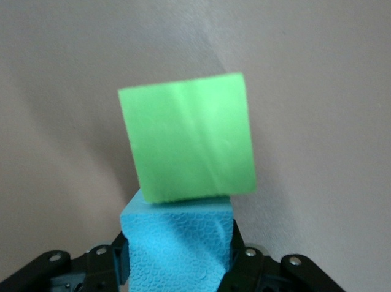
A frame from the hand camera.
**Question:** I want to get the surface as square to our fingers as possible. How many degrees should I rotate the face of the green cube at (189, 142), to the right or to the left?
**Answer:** Turn it 2 degrees right

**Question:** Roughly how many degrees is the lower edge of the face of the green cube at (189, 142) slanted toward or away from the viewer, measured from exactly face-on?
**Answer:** 9 degrees away

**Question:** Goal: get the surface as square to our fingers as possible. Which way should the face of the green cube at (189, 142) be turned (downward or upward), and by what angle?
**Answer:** Turn it 5 degrees up

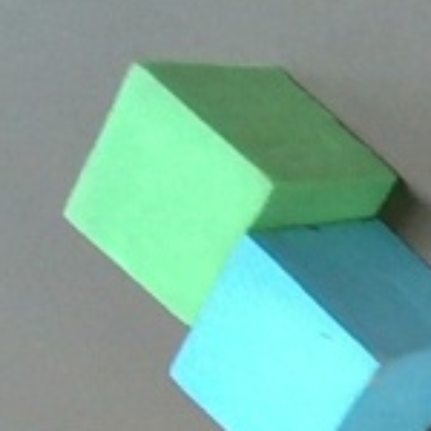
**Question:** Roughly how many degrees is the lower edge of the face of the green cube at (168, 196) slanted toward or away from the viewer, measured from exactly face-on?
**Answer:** 7 degrees away

